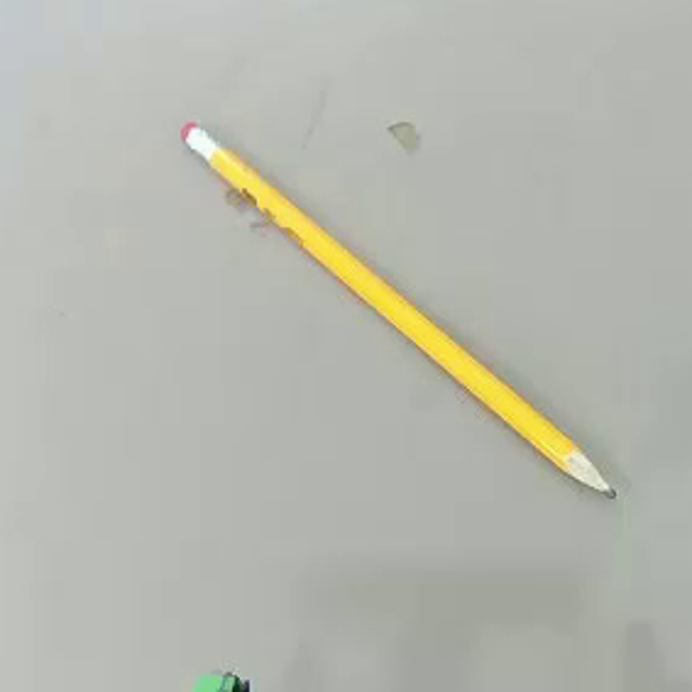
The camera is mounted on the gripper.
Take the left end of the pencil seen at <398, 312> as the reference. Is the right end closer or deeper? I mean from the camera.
Closer
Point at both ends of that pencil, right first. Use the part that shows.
<611, 499> and <182, 128>
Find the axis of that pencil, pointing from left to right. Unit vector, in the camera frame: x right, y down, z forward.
(0.69, 0.63, -0.35)
